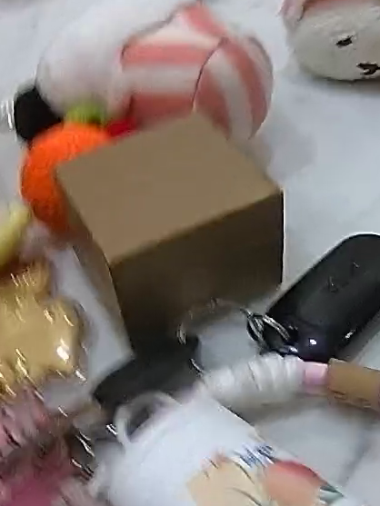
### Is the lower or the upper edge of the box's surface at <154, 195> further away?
upper

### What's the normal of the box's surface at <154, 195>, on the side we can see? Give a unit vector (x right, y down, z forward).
(-0.09, -0.71, -0.70)

